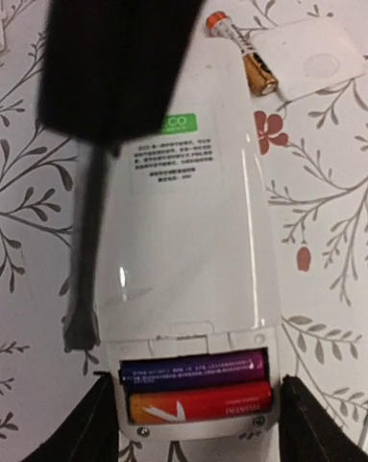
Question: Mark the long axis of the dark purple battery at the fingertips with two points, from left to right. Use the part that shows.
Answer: <119, 377> and <266, 364>

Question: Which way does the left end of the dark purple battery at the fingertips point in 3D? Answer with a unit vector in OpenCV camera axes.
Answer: x=-1.00, y=0.09, z=0.00

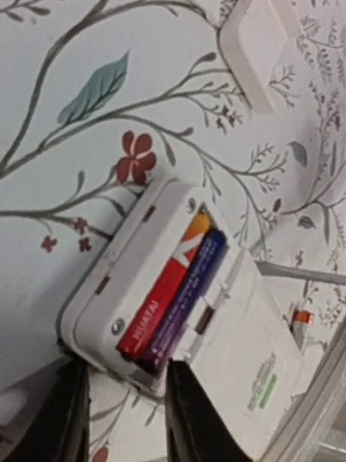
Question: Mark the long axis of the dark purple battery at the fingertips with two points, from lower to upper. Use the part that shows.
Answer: <145, 370> and <222, 232>

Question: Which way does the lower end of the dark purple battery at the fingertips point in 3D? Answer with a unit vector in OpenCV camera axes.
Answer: x=-0.46, y=0.76, z=-0.46

